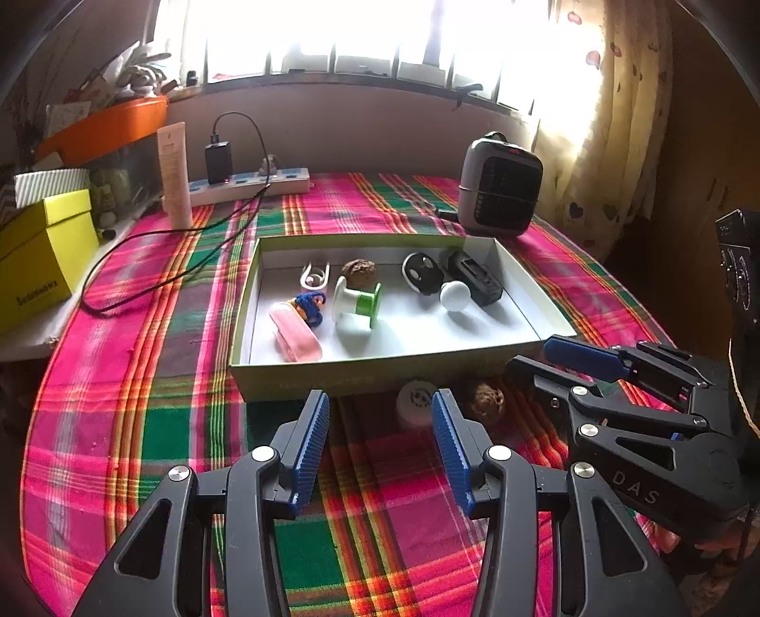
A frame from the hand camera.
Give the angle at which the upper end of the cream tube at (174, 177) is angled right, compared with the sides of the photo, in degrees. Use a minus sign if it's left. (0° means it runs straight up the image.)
-4
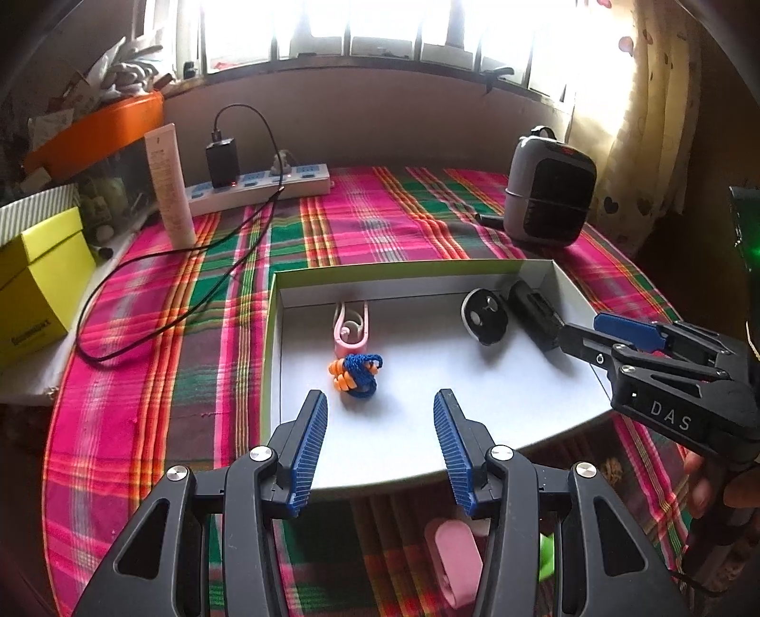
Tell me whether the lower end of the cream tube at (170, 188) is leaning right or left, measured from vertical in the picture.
right
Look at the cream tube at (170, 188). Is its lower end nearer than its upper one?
no
